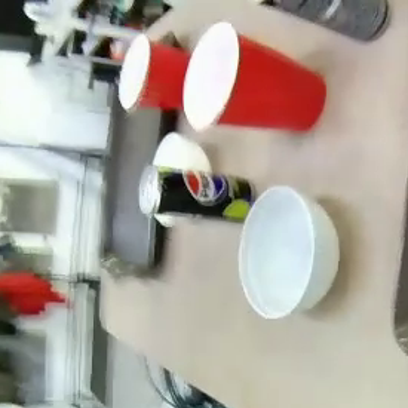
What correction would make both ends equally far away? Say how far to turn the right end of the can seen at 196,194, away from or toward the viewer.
turn it 22 deg toward the viewer
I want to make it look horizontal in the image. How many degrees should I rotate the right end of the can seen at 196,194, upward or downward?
turn it 6 deg up
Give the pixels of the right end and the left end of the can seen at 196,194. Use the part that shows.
252,201 and 139,189
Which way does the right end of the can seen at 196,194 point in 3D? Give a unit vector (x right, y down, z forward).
x=0.92, y=0.10, z=0.38
